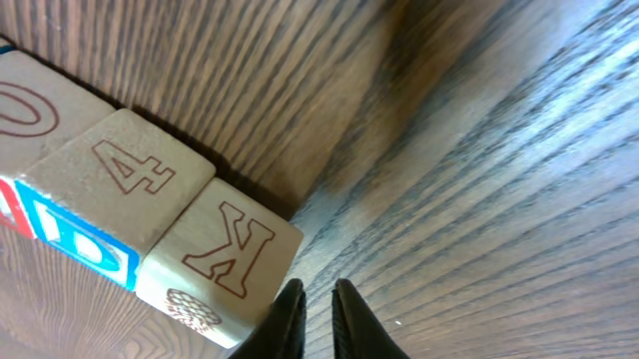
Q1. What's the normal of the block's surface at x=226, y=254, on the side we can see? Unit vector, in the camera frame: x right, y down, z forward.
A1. (0.42, -0.50, -0.76)

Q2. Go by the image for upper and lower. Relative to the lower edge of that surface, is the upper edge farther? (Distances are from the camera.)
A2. Yes

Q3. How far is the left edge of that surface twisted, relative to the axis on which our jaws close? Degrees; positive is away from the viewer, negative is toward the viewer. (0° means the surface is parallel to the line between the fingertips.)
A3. -24

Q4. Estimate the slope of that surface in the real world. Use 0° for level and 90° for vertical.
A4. 84 degrees

